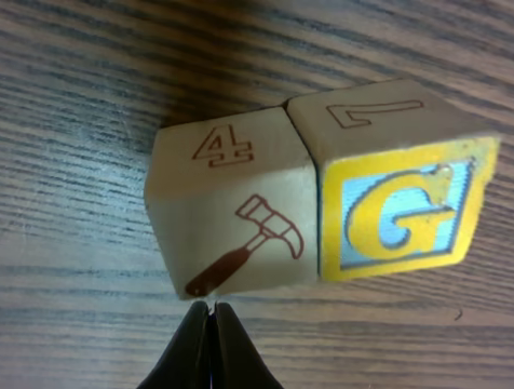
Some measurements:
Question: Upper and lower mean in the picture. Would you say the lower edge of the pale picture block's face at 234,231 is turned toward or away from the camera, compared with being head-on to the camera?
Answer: away

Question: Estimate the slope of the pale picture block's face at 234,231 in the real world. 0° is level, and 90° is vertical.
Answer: 6°

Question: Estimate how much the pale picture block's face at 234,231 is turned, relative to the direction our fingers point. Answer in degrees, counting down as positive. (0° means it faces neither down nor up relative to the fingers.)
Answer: 4

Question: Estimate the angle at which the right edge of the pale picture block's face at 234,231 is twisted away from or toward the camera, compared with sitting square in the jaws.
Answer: 2° away

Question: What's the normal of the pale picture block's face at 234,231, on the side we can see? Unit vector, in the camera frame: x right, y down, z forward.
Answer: x=0.14, y=0.48, z=-0.86

